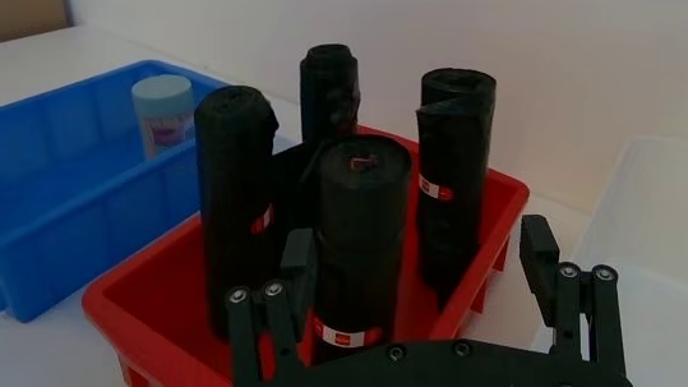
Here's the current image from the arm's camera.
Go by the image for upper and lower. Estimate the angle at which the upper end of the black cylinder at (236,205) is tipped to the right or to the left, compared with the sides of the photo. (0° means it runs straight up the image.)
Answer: 1 degree to the left
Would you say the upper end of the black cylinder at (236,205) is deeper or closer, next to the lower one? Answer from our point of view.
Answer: closer
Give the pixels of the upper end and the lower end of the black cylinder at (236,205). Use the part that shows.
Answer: (234,87) and (239,334)
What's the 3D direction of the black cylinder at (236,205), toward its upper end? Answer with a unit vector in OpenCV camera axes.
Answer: x=0.06, y=-0.79, z=-0.61
